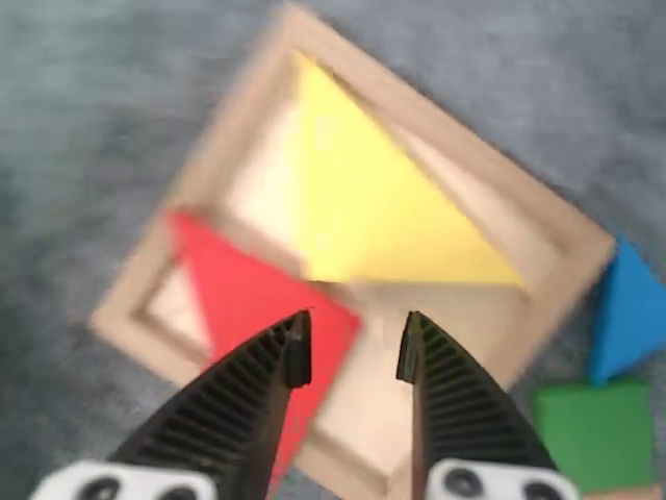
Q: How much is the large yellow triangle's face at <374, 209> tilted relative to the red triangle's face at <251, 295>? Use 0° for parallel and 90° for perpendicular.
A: 4 degrees
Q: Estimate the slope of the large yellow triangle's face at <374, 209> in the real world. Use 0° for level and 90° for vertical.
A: 0 degrees
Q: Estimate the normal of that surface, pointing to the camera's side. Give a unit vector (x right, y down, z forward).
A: [-0.03, 0.13, -0.99]
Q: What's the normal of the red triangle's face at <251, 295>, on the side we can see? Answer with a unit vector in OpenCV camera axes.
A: [-0.03, 0.19, -0.98]
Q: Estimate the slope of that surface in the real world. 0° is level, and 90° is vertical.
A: 3 degrees
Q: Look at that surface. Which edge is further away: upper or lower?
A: lower
